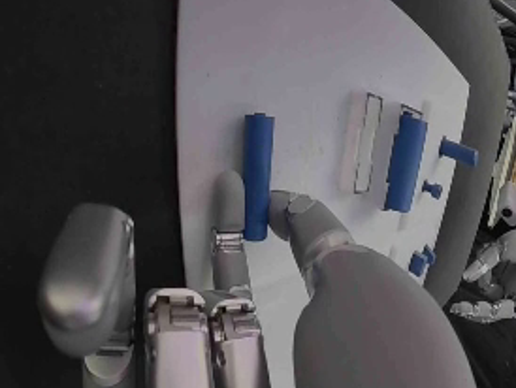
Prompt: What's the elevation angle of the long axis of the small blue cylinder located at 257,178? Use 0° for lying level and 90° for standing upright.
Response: 0 degrees

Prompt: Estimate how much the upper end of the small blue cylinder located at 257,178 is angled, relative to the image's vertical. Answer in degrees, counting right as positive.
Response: 2

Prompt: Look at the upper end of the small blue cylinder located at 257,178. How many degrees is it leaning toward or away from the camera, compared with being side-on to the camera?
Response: Toward by 14 degrees

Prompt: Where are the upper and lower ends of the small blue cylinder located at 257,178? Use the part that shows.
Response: 259,113 and 255,242

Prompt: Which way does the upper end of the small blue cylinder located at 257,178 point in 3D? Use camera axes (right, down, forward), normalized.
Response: x=0.04, y=-0.96, z=-0.28

